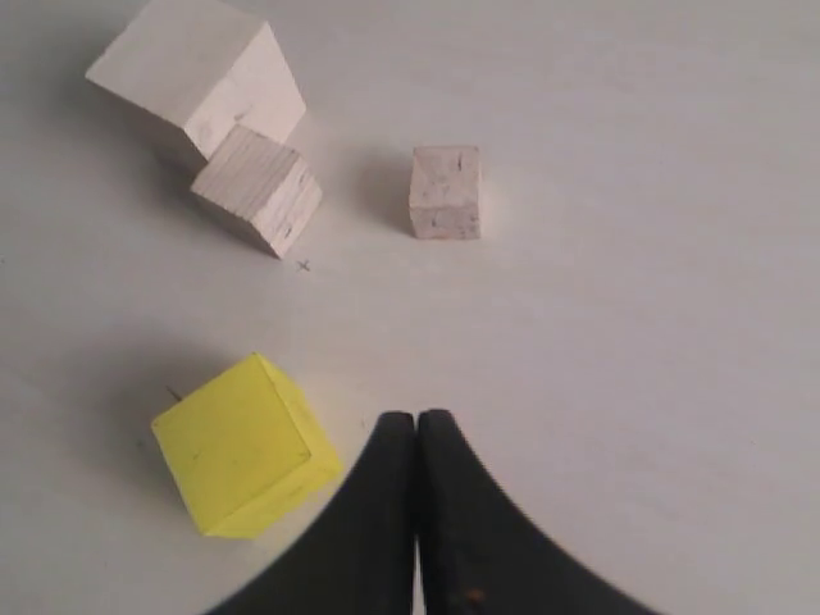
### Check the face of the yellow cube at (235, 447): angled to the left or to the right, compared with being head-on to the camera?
left

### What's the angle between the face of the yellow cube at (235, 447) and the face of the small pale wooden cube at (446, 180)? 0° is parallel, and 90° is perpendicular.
2 degrees

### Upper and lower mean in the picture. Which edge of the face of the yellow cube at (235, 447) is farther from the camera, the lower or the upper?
upper

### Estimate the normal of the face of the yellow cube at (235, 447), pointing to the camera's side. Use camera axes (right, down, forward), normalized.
x=-0.16, y=-0.35, z=-0.92

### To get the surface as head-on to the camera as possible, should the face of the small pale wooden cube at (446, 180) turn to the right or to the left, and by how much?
turn it 5 degrees right

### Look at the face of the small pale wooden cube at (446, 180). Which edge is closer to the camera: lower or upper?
lower

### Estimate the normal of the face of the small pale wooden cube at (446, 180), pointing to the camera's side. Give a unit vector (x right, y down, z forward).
x=-0.13, y=-0.32, z=-0.94

